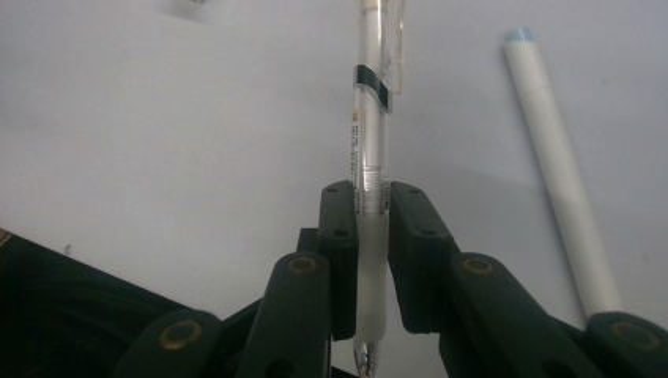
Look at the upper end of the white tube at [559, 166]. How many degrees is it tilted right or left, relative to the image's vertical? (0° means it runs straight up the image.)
17 deg left.
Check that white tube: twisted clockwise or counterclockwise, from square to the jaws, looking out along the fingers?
Counterclockwise.
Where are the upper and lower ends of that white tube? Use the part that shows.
[516, 30] and [605, 315]
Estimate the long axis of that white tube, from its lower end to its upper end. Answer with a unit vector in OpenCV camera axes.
(-0.28, -0.96, 0.04)
